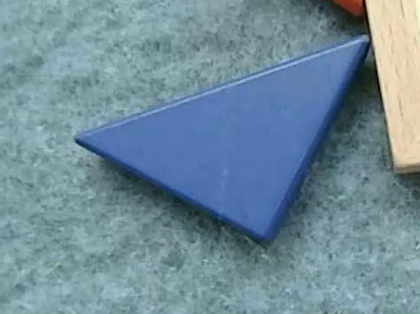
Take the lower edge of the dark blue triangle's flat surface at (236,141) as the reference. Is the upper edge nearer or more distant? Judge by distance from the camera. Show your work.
Normal (right, down, forward): [-0.28, -0.18, -0.94]
Result: more distant

